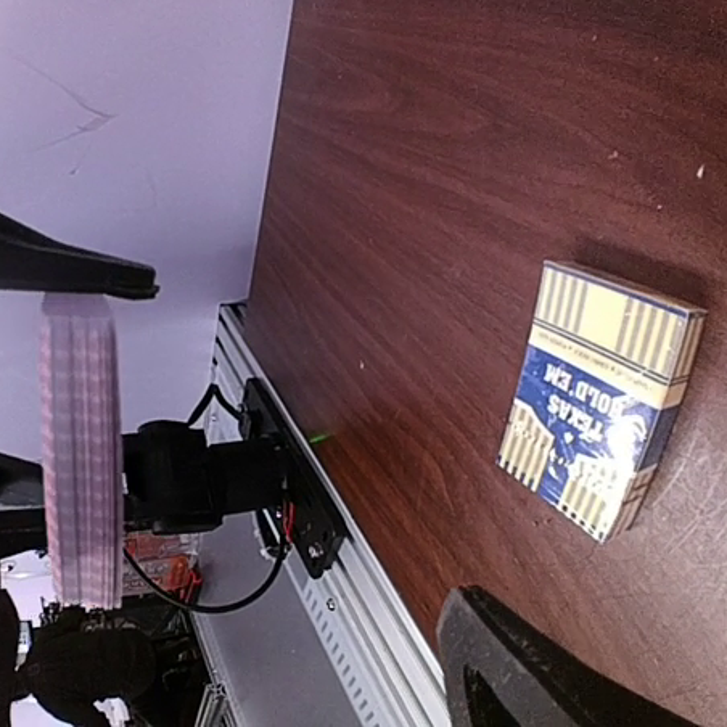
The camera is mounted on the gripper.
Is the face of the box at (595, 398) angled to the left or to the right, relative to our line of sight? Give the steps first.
Normal (right, down, forward): x=-0.84, y=0.08, z=-0.54
Result: left
